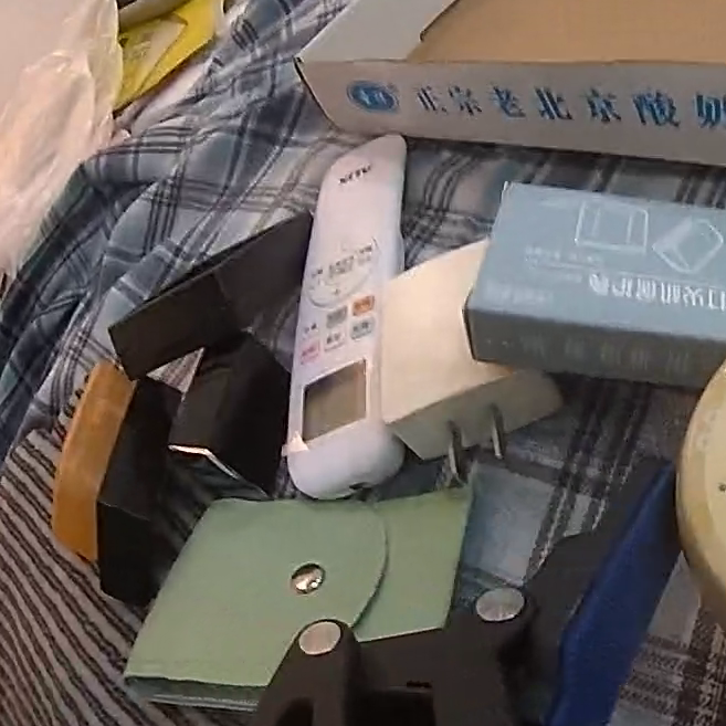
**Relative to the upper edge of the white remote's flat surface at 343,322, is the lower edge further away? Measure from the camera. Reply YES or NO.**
NO

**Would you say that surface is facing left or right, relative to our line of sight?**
left

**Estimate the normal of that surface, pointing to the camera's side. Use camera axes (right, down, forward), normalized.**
[-0.56, -0.53, -0.64]

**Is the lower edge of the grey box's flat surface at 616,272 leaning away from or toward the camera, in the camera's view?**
toward

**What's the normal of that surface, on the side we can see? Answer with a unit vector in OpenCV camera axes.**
[-0.21, -0.58, -0.78]

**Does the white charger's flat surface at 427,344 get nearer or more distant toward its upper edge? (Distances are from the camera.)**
more distant

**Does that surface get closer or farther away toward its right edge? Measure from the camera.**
closer

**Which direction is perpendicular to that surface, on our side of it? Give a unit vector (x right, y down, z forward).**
[-0.58, -0.52, -0.63]

